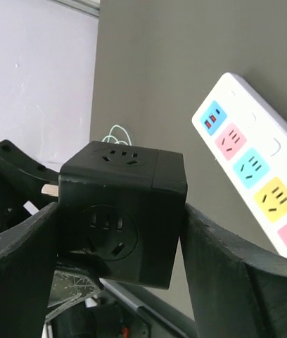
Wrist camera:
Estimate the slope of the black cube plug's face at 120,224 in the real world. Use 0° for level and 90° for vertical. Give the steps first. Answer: Normal (right, down, forward): x=-0.07, y=0.28, z=-0.96
Up: x=-0.83, y=-0.08, z=-0.55
Result: 56°.
